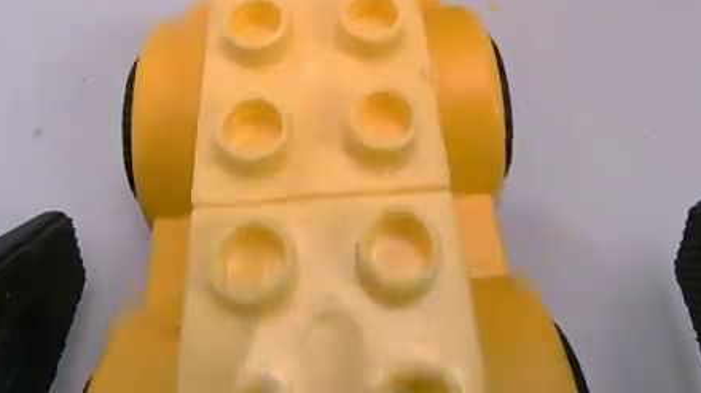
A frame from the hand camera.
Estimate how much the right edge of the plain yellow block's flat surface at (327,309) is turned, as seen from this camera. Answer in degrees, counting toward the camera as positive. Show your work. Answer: Normal (right, down, forward): [0.00, -0.40, -0.92]
Result: 2
